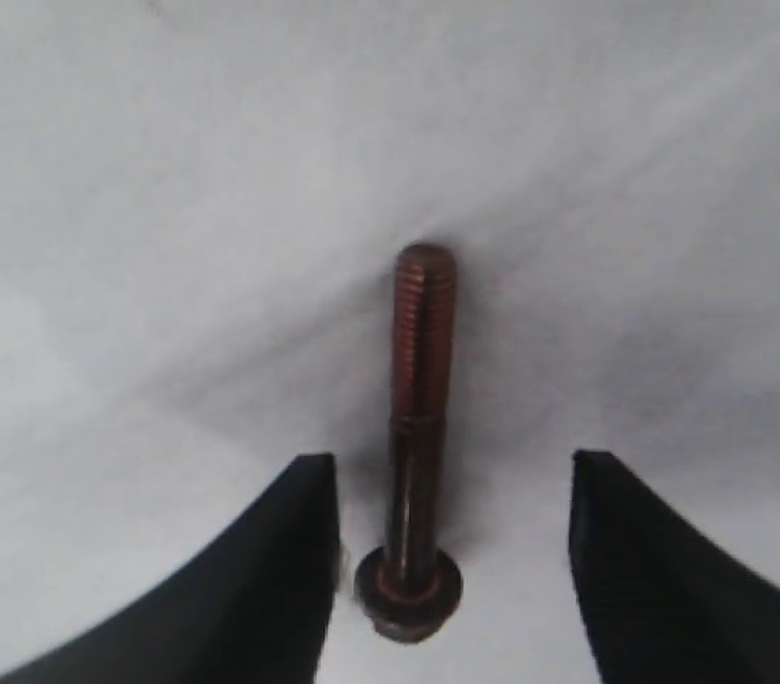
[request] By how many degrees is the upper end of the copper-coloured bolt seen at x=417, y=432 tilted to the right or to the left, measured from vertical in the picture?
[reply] 4° right
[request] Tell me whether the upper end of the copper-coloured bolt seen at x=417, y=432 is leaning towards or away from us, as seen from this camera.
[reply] towards
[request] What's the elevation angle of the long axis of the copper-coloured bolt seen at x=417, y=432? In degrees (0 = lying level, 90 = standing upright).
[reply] 3°
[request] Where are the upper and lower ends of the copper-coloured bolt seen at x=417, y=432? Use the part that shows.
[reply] x=430, y=244 and x=402, y=643
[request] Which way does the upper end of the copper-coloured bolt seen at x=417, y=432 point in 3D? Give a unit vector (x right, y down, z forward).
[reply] x=0.04, y=-0.86, z=-0.51
